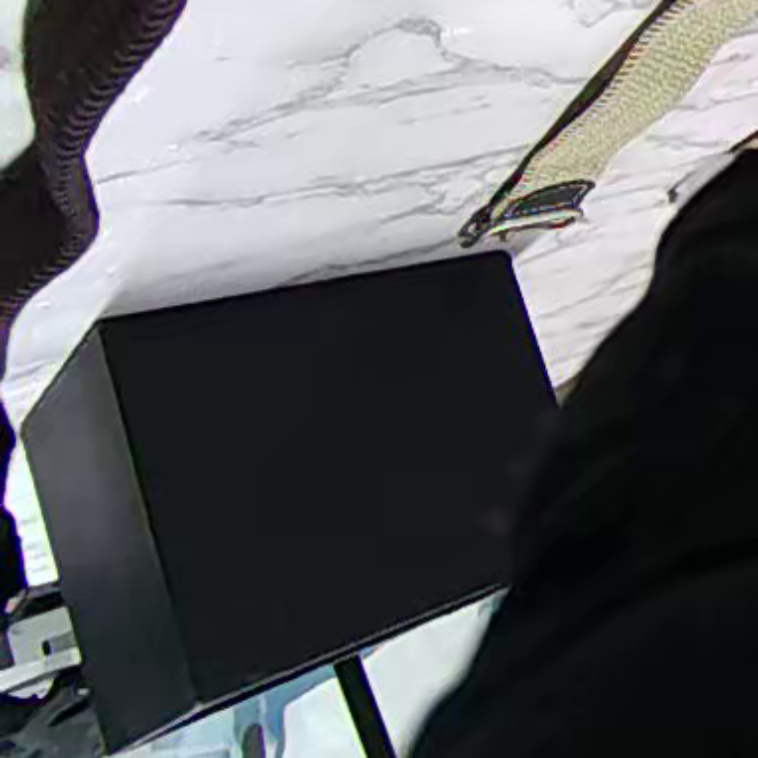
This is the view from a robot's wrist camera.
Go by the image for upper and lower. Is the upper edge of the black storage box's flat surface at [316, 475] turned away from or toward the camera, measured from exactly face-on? Away from the camera.
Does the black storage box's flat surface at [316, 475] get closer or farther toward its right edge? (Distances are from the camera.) Farther.
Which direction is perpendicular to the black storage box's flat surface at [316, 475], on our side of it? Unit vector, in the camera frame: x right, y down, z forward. [0.28, -0.28, -0.92]
